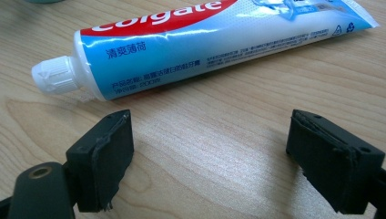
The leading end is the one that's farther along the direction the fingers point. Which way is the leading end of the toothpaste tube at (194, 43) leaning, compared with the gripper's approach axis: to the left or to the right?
Right
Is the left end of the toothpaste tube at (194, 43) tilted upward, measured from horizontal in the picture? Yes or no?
No
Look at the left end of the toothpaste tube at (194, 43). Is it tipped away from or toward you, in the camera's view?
Toward
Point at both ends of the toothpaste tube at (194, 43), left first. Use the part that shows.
(33, 76) and (379, 4)
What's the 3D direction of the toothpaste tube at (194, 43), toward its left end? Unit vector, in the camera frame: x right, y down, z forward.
(-0.93, 0.27, -0.25)
